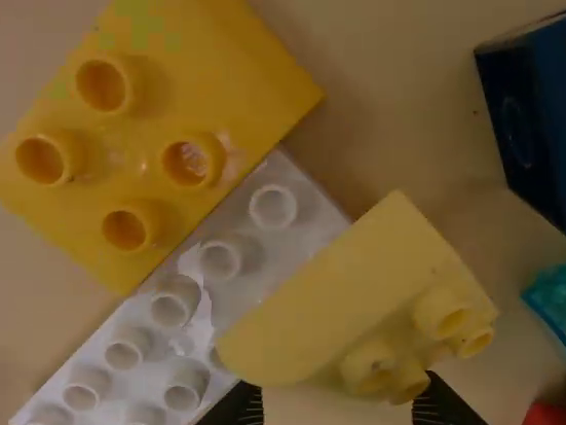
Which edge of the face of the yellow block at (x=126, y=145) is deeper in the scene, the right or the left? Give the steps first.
Normal (right, down, forward): [-0.09, 0.27, -0.96]
Result: the left edge
